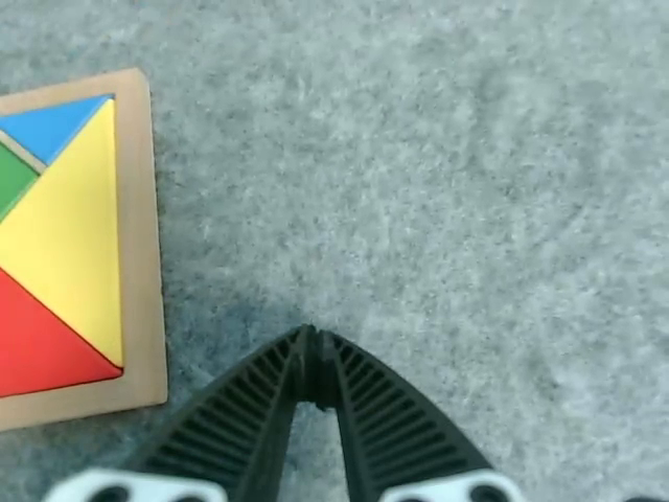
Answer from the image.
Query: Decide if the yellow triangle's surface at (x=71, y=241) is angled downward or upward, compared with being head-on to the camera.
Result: Up.
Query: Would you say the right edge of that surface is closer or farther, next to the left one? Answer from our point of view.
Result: Closer.
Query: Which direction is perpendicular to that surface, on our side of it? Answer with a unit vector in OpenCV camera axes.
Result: (-0.09, -0.28, -0.95)
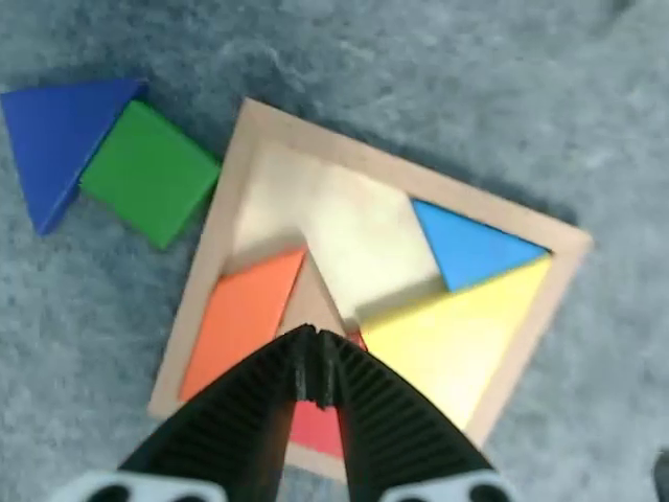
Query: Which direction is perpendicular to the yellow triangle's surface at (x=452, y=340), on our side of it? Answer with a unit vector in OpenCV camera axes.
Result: (-0.05, 0.25, -0.97)
